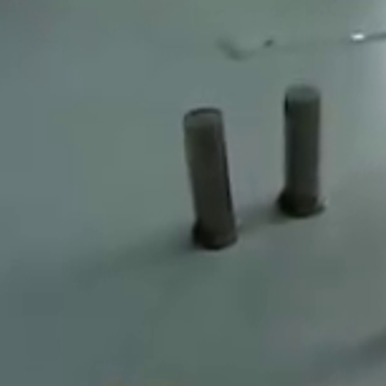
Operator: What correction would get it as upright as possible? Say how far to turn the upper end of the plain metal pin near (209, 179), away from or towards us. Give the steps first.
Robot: Ends: upper (202, 109); lower (218, 249)
Axis, lower to upper (right, down, forward): x=-0.12, y=-0.84, z=-0.53
Up: x=-0.12, y=-0.83, z=-0.55
Result: turn it towards us by 1 deg
